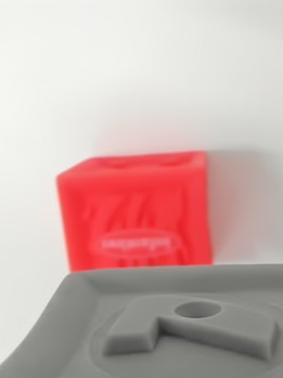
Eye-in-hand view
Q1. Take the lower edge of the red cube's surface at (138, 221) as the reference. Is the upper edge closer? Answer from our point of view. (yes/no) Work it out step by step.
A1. Normal (right, down, forward): (-0.13, 0.11, -0.99)
Result: yes

